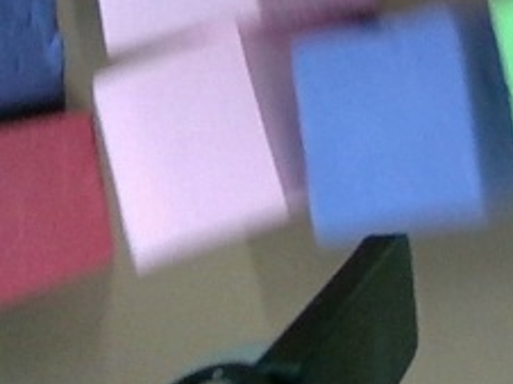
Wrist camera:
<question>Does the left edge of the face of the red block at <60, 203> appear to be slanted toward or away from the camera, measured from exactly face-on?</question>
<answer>toward</answer>
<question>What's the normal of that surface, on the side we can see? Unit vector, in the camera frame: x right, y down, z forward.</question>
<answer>(0.72, -0.15, -0.68)</answer>
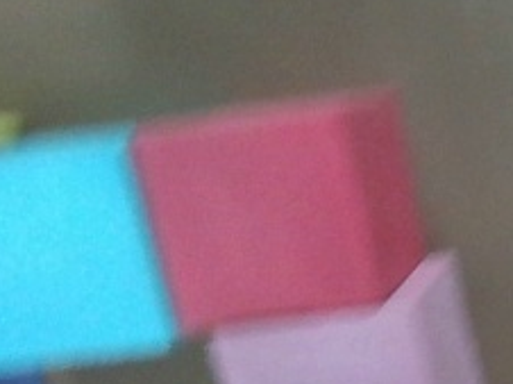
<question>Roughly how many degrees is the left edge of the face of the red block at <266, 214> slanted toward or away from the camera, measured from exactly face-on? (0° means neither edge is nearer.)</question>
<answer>away by 21°</answer>
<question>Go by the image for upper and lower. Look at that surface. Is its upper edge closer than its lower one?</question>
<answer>yes</answer>
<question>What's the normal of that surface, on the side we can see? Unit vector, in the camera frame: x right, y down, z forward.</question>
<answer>(-0.36, 0.22, -0.91)</answer>
